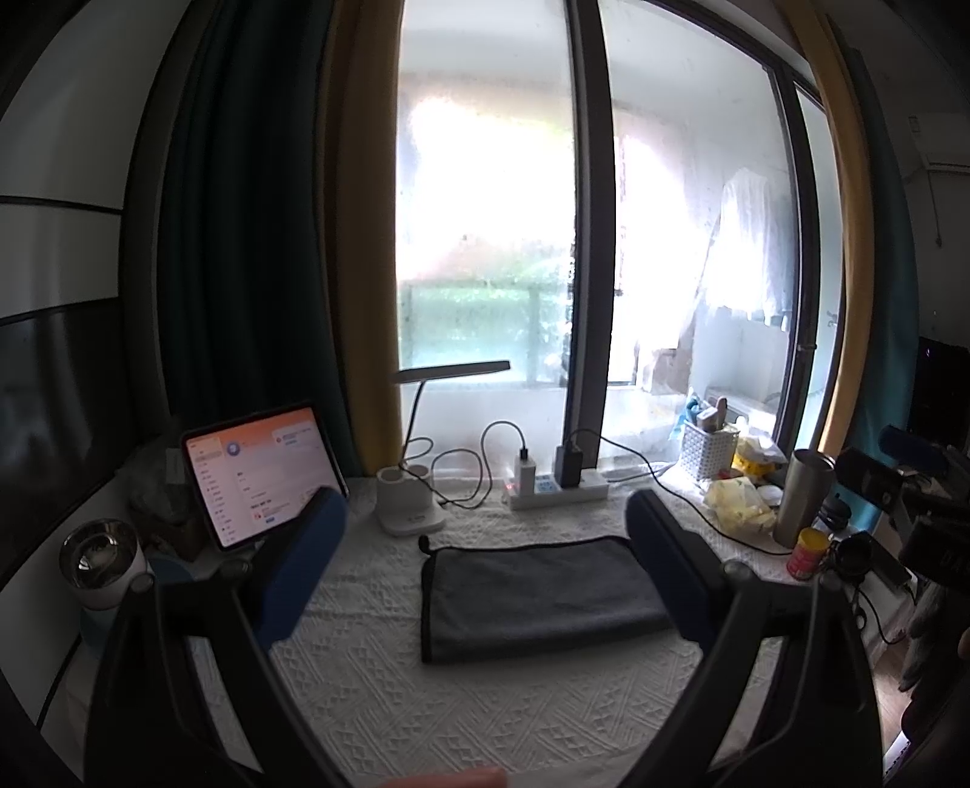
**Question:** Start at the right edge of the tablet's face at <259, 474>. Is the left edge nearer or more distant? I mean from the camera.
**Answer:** Nearer

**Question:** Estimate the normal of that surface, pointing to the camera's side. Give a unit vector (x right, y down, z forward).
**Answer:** [0.76, -0.27, -0.59]

